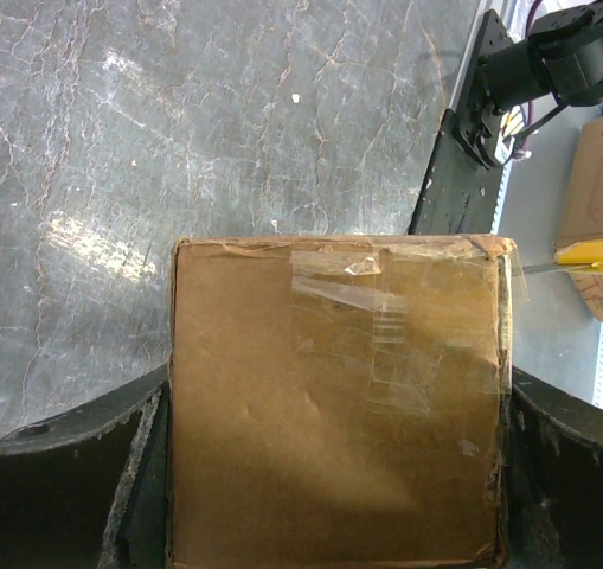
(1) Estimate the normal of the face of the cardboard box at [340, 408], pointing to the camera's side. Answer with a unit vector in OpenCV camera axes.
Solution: (-0.08, -0.05, -1.00)
